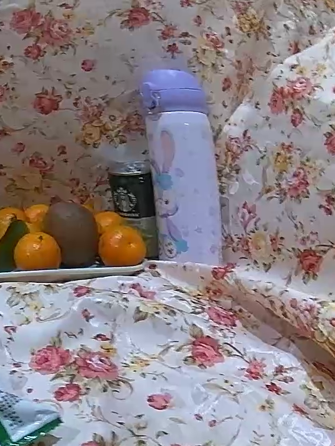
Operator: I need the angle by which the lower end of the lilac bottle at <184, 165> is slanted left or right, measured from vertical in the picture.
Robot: Right by 7 degrees.
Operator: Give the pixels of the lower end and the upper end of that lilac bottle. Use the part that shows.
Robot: <192, 264> and <166, 67>
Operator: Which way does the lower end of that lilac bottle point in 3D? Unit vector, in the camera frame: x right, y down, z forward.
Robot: (0.05, 0.99, 0.11)
